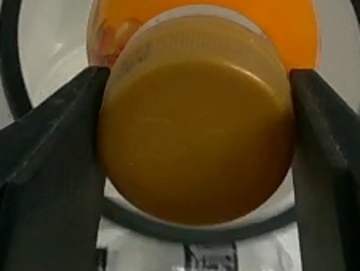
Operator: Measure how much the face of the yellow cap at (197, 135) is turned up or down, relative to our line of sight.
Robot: 26° down
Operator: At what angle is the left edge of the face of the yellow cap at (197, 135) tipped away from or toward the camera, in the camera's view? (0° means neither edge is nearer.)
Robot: 1° away from the camera
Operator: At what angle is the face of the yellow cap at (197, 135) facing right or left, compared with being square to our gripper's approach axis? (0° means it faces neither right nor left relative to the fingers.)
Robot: 2° right
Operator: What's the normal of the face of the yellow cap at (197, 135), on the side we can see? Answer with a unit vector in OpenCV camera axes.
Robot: [-0.04, 0.44, -0.90]
